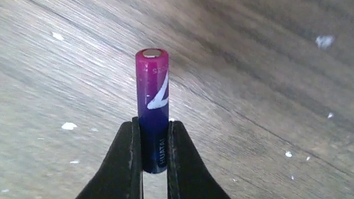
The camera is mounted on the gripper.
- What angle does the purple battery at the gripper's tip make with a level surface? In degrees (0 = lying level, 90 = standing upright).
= 0°.
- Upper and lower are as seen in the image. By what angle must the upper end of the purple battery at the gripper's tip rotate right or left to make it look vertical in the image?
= Turn it 2° right.
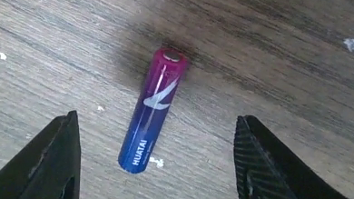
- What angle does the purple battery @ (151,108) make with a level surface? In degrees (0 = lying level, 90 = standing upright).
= 0°.
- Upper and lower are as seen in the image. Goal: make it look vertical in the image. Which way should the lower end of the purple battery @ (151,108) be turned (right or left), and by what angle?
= Turn it 20° right.
